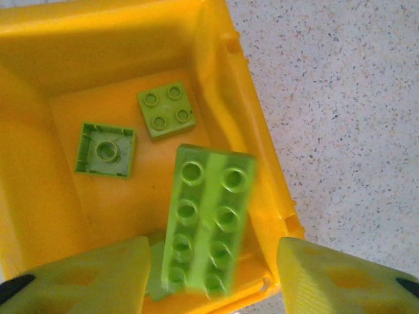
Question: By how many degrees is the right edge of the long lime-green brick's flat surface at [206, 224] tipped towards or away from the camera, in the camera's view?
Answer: Towards the camera by 1°

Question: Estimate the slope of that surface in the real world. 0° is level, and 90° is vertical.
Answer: 19°

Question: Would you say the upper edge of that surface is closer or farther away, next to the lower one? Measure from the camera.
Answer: Closer

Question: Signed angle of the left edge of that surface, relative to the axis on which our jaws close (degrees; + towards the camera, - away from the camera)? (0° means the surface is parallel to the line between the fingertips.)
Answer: 1

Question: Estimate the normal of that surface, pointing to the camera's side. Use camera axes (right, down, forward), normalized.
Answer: [0.00, 0.16, -0.99]

